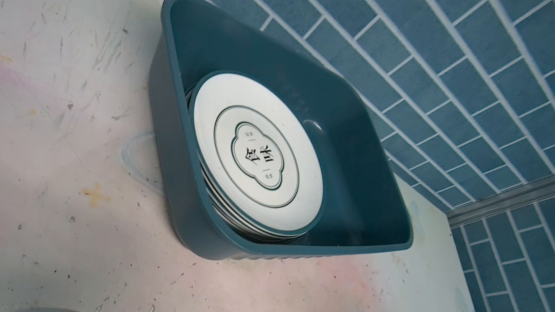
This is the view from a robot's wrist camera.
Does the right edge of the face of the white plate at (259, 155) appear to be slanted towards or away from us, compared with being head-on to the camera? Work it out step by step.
Normal (right, down, forward): (0.68, -0.52, -0.52)
Result: away from us
